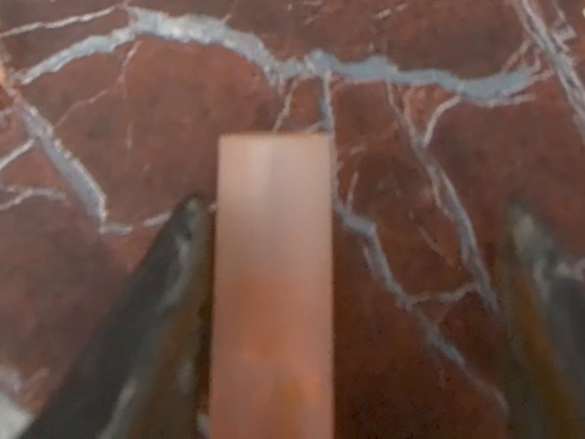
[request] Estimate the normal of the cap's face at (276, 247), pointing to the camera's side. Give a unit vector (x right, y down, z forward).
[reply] x=-0.07, y=0.15, z=-0.99
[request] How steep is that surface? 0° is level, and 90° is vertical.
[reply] 1 degree.
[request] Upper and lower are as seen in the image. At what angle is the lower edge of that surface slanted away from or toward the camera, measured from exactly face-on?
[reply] Away by 10 degrees.
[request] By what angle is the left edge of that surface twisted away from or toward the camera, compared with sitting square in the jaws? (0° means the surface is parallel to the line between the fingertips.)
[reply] 0 degrees.
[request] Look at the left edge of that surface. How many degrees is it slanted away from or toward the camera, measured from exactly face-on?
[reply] Away by 5 degrees.
